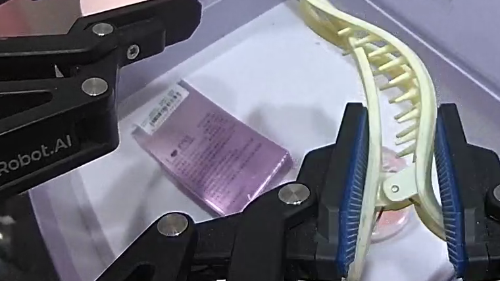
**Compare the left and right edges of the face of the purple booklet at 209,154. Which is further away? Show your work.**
Normal (right, down, forward): [-0.25, -0.44, -0.86]
Result: the left edge

